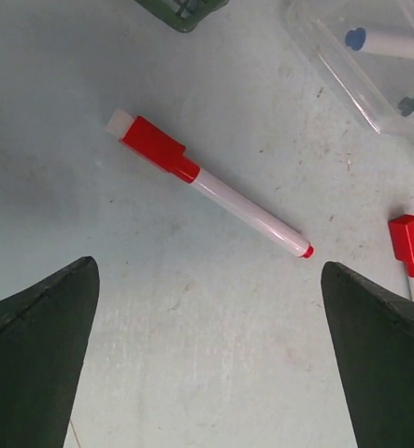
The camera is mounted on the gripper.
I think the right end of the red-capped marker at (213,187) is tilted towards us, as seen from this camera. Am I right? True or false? False
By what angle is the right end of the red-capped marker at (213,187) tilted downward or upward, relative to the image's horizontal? 35° down
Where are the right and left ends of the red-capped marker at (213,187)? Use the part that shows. (311,254) and (111,117)
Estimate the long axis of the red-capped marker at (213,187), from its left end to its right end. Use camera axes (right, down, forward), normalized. x=0.77, y=0.49, z=0.41
